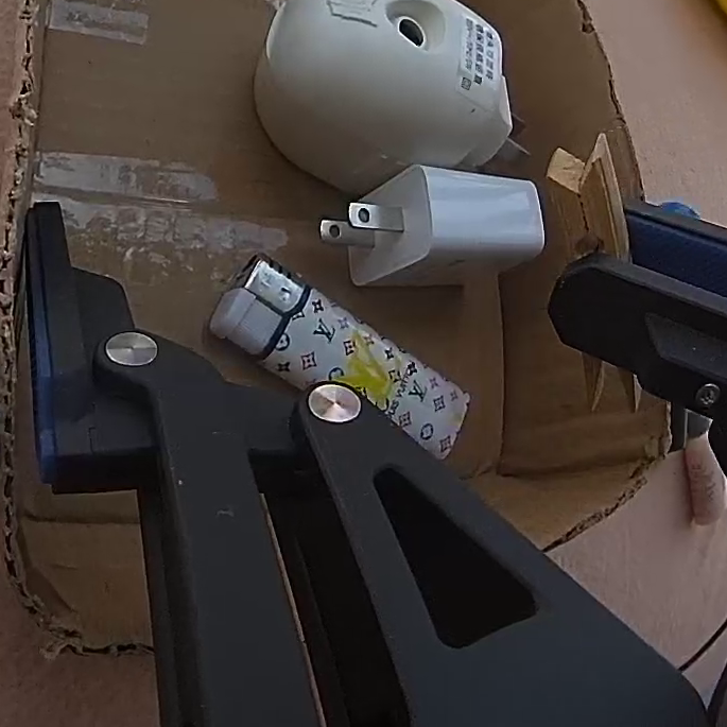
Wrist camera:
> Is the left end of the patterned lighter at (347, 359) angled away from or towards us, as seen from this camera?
towards
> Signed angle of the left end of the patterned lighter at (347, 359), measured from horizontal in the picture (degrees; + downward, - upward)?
-28
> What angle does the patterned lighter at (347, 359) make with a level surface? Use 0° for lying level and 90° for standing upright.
0°
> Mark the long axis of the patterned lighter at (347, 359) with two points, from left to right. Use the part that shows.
(224, 291) and (469, 423)
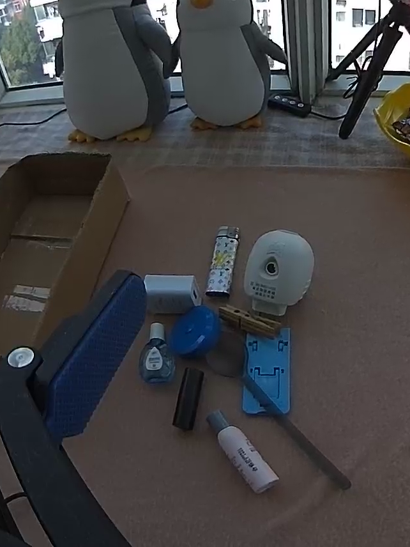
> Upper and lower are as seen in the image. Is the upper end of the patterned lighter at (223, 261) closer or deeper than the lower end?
deeper
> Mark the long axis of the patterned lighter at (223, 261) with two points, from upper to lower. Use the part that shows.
(228, 226) and (217, 297)
